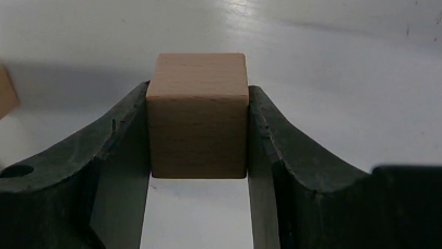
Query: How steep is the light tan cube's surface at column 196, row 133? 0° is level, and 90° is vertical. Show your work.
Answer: Normal (right, down, forward): x=-0.03, y=0.58, z=-0.82
Up: x=-0.30, y=0.53, z=-0.79
Result: 16 deg.
